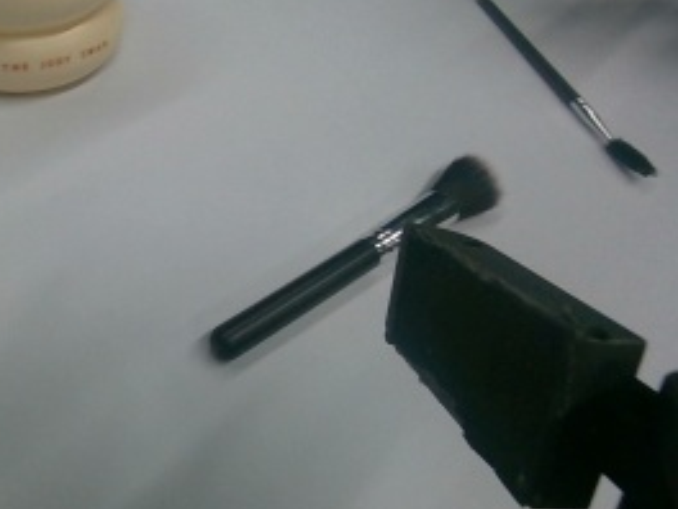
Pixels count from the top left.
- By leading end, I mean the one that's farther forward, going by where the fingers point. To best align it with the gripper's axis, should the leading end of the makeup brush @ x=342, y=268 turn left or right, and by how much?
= Turn it 59 degrees left
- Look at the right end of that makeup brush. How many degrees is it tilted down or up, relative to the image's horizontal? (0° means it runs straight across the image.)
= 33 degrees up
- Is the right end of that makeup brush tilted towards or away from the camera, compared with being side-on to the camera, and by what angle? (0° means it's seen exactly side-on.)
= 41 degrees away
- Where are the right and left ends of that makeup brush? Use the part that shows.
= x=487, y=171 and x=213, y=353
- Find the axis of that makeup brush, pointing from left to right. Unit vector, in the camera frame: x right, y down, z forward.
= x=0.65, y=-0.44, z=0.62
